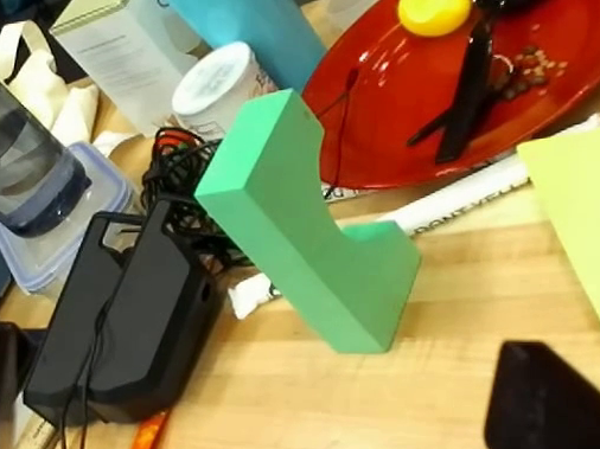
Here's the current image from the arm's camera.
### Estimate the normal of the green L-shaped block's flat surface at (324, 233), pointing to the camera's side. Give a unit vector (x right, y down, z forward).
x=0.77, y=-0.09, z=-0.63

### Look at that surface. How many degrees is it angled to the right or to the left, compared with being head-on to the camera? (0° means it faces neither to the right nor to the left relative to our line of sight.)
52 degrees right.

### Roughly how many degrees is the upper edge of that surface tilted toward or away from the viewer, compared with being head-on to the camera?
8 degrees away.

